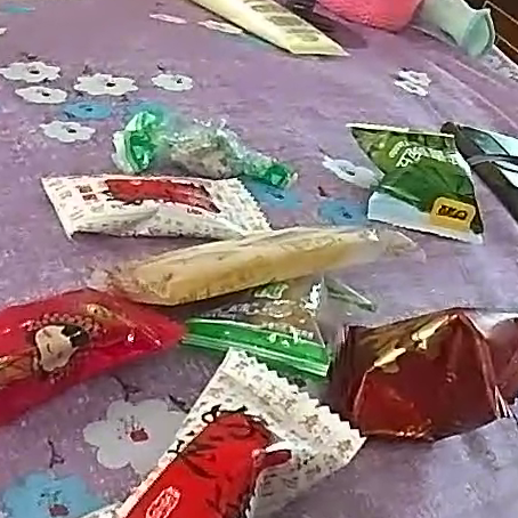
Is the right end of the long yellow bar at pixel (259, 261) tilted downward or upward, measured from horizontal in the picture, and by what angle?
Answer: 10° upward
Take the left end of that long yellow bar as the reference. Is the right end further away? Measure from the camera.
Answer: Yes
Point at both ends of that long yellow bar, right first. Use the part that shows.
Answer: (415, 239) and (105, 296)
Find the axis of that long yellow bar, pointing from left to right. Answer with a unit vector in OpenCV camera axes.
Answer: x=0.85, y=-0.17, z=0.50
